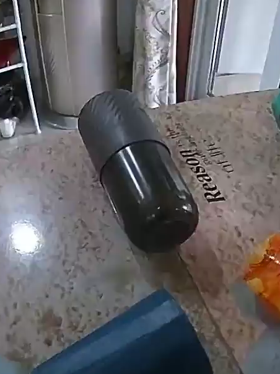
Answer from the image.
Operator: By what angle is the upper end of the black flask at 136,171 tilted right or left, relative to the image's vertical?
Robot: 26° left
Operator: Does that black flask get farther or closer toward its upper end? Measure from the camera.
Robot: Farther
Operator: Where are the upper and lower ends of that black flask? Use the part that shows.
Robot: 98,93 and 174,249
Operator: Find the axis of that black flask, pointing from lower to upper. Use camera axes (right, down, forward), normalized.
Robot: x=-0.36, y=-0.75, z=0.55
